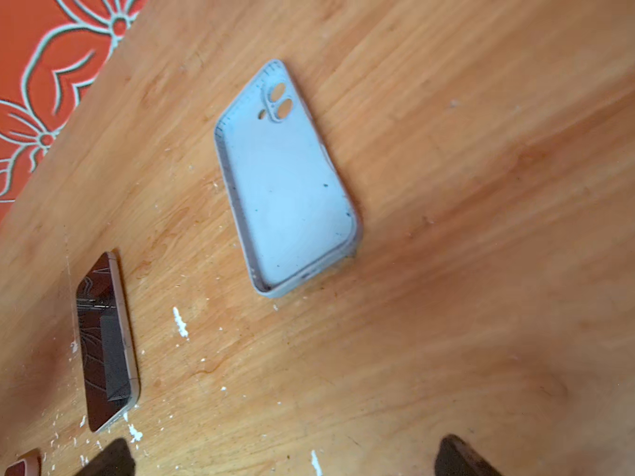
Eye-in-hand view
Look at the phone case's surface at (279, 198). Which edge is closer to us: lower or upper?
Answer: The lower edge.
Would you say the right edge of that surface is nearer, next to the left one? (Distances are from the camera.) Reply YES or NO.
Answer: YES
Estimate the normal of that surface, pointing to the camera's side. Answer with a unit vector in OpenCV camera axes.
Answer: (-0.49, -0.29, -0.82)
